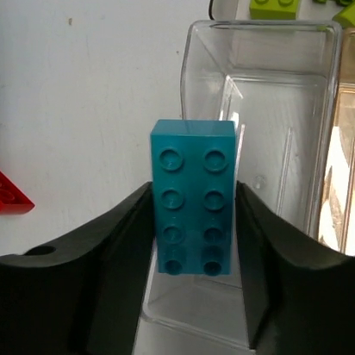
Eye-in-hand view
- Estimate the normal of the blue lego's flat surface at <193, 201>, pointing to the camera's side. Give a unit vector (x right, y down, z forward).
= x=-0.10, y=0.39, z=-0.91
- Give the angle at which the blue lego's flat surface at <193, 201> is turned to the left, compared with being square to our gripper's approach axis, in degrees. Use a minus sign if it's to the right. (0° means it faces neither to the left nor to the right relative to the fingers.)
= 0
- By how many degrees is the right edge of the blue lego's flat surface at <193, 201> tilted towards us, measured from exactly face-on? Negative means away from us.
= 3
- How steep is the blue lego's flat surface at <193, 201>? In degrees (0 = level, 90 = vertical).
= 30°
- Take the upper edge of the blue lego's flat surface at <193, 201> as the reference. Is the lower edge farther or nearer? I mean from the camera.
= farther
